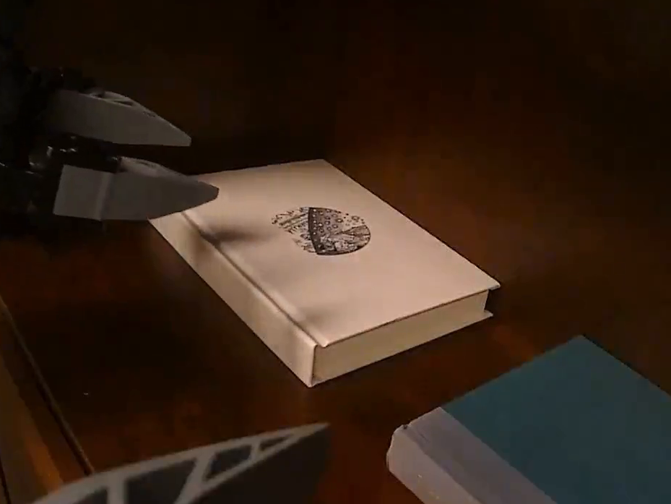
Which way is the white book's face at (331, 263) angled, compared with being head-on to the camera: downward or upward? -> Up.
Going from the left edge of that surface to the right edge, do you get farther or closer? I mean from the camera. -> Farther.
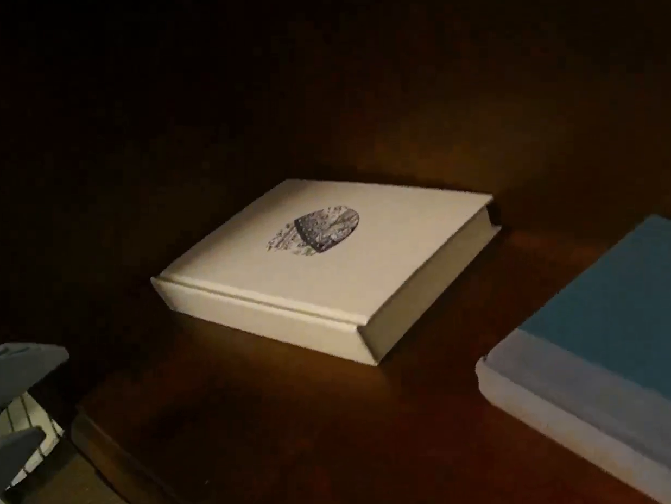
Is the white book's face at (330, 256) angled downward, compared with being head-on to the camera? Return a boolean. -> False
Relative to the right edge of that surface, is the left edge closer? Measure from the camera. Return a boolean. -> False
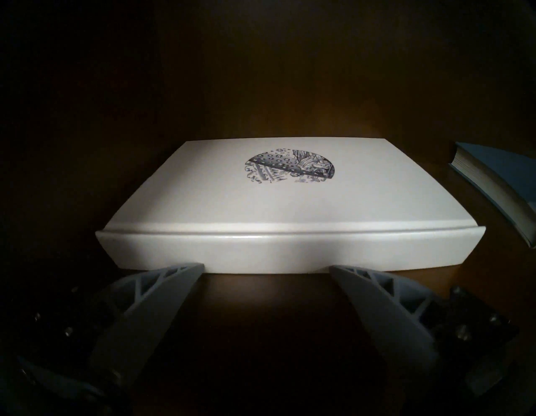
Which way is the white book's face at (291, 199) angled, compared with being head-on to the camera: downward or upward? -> Up.
